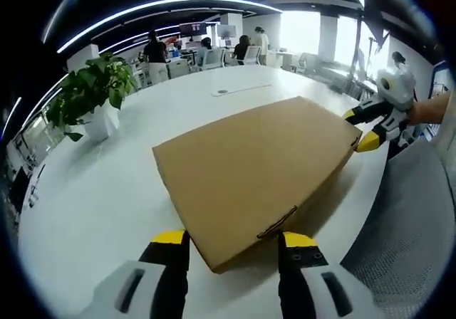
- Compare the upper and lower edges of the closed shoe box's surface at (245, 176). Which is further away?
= Upper.
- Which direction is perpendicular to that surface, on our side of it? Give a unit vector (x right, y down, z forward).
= (-0.05, -0.70, -0.72)
